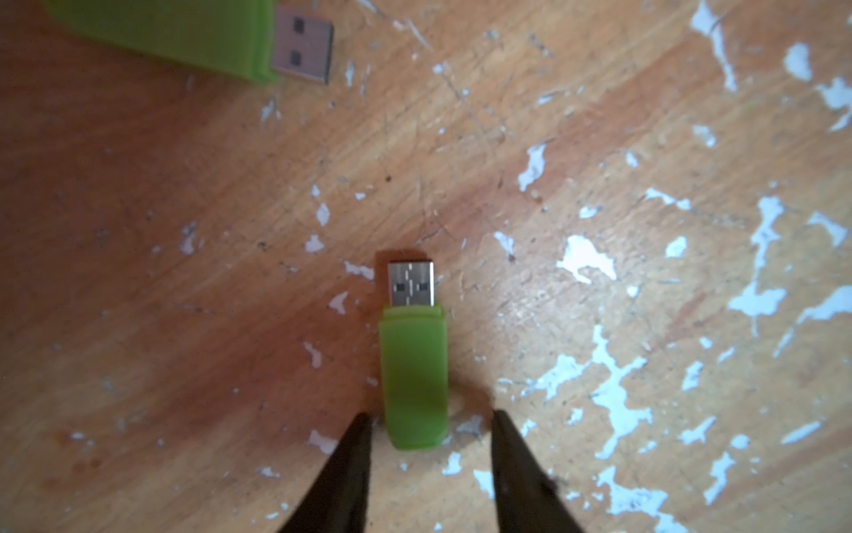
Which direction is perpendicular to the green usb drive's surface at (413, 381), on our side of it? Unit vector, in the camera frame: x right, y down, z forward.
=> x=0.05, y=0.27, z=-0.96
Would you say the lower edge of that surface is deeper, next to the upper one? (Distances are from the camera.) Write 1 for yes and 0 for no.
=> 1
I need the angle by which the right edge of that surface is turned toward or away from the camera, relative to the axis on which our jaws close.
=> away by 4°
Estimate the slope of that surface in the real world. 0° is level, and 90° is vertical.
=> 1°
